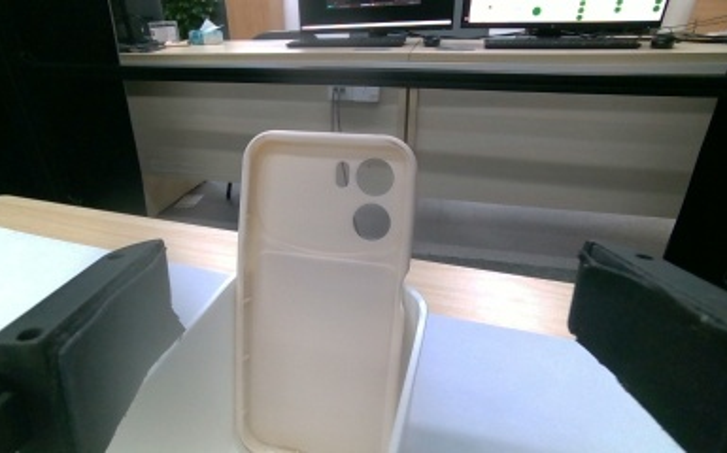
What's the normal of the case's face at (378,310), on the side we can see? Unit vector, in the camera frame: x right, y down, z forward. x=-0.13, y=0.13, z=-0.98
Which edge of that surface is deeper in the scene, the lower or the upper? lower
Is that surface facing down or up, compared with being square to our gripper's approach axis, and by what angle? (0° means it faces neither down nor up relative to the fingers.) up by 10 deg
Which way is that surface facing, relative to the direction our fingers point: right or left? left
